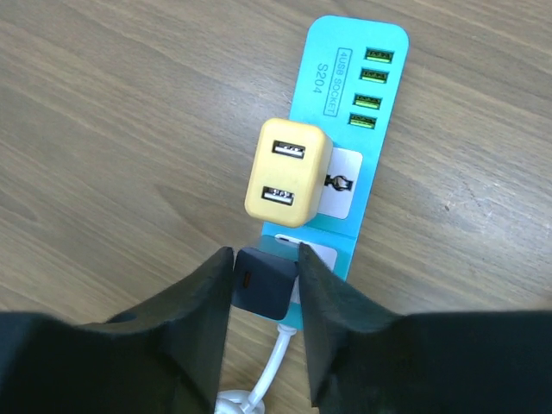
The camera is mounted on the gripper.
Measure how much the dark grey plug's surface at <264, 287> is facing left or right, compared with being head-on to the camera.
17 degrees left
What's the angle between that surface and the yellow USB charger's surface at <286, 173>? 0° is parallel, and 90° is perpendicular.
2 degrees
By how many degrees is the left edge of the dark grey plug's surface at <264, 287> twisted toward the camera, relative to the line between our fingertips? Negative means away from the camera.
-14
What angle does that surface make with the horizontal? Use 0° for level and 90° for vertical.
2 degrees
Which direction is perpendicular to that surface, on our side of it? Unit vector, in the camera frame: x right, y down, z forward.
x=-0.25, y=0.06, z=-0.97
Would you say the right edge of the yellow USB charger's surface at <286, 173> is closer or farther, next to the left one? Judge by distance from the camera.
Closer
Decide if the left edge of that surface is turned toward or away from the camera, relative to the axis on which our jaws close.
Away from the camera
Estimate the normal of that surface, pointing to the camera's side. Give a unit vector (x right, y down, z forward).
x=-0.22, y=0.06, z=-0.97
